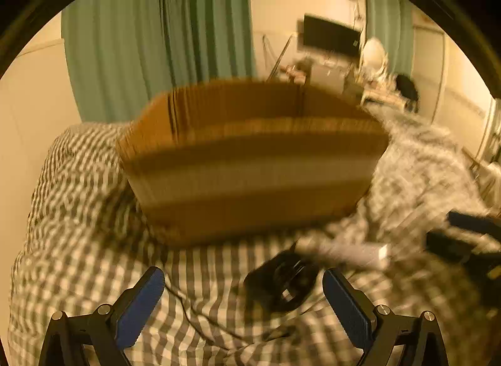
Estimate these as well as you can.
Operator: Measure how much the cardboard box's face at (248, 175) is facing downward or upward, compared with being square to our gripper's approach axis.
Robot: Downward by 32 degrees.
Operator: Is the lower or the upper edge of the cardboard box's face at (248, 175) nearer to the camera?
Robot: The upper edge.
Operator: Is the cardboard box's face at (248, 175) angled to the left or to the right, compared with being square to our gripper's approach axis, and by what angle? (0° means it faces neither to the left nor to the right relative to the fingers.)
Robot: To the right by 15 degrees.
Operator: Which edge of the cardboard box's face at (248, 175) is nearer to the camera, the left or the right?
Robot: The left edge.
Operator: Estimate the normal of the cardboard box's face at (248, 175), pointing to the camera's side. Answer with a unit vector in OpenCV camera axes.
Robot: x=0.25, y=0.60, z=-0.76
